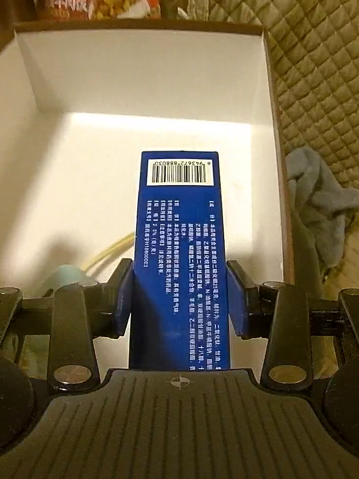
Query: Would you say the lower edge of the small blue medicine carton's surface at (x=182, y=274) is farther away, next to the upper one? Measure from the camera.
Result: no
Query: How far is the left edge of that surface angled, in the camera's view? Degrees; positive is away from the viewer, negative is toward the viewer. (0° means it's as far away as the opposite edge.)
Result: 0
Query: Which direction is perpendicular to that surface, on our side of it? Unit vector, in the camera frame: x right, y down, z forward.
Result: x=0.00, y=-0.47, z=-0.88
